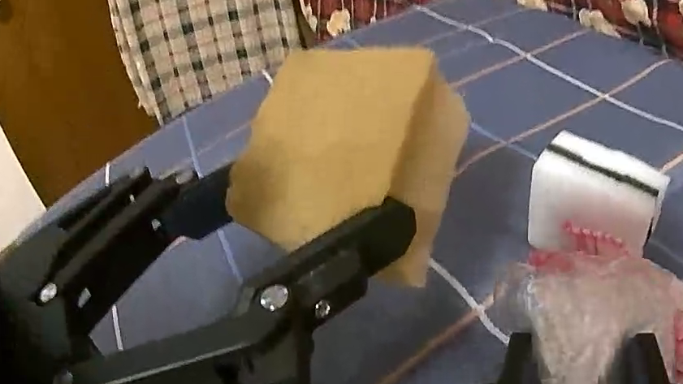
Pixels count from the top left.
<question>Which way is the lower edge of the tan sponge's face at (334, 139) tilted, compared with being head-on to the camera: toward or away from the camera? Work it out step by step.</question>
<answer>Normal (right, down, forward): (-0.49, -0.35, -0.80)
Result: Toward.</answer>
